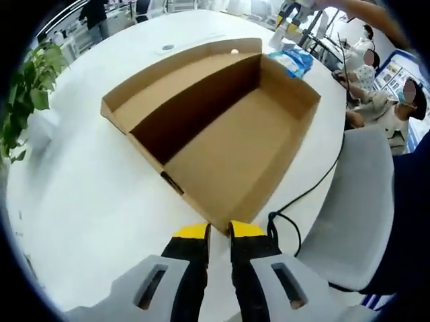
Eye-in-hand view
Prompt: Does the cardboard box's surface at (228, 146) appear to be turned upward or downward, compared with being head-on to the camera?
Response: Upward

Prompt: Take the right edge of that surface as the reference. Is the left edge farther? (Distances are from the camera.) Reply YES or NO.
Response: NO

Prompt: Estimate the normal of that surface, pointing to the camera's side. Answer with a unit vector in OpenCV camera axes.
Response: x=0.12, y=-0.32, z=-0.94

